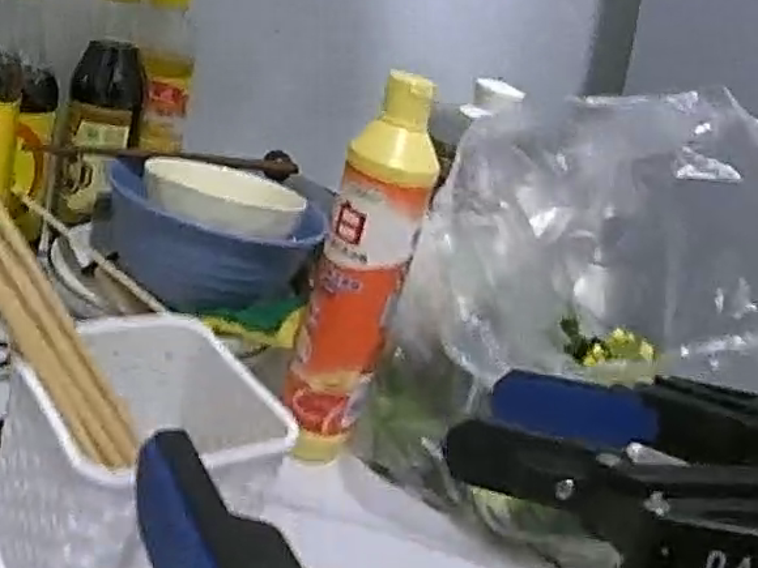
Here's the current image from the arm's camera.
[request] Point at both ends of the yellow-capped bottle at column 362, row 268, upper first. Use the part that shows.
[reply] column 408, row 72 and column 298, row 460
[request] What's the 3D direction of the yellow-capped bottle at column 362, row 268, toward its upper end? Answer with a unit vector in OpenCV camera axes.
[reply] (0.28, -0.90, -0.35)
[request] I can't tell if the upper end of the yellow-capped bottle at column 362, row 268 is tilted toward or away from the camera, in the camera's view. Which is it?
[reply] Toward the camera.
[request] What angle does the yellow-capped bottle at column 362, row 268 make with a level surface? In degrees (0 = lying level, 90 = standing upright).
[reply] 88 deg.
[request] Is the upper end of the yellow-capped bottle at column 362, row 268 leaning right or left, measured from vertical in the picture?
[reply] Right.
